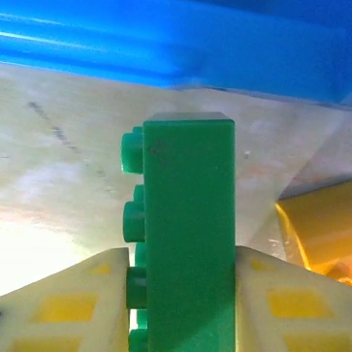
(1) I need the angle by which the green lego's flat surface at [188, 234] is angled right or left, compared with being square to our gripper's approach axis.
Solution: 2° right.
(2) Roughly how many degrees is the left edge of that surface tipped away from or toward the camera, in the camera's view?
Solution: 4° toward.
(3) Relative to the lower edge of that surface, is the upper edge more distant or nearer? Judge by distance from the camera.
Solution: Nearer.
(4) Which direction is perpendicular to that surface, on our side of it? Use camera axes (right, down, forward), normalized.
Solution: [0.03, 0.20, -0.98]
